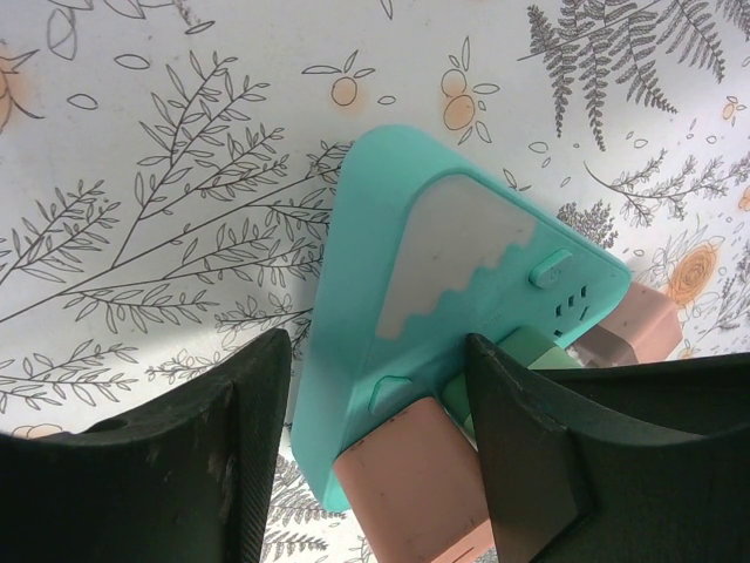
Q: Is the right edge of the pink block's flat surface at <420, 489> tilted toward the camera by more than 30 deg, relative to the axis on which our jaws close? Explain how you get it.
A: Normal (right, down, forward): x=-0.26, y=-0.59, z=-0.77
Line between the fingertips: x=1.00, y=0.00, z=-0.01
Result: no
